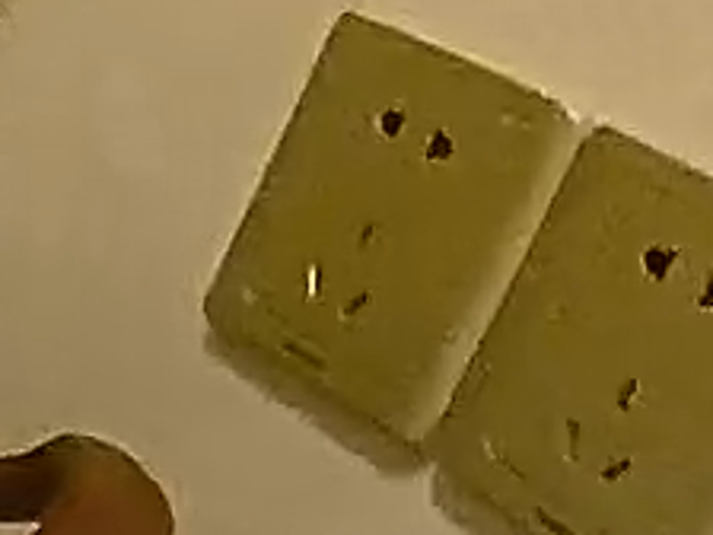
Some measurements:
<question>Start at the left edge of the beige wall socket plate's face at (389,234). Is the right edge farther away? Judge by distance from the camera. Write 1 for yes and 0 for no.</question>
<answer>0</answer>
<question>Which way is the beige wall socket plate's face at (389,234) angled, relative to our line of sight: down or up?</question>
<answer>up</answer>
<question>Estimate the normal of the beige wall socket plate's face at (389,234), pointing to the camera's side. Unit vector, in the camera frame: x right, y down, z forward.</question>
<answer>[-0.68, -0.34, -0.65]</answer>
